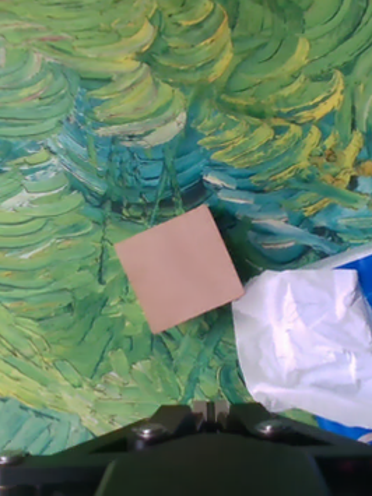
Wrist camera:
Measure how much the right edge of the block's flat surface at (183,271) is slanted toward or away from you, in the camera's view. 1° toward me
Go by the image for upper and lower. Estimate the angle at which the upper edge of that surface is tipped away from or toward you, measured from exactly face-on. 2° toward me
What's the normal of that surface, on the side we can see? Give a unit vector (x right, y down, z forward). (-0.01, 0.00, -1.00)
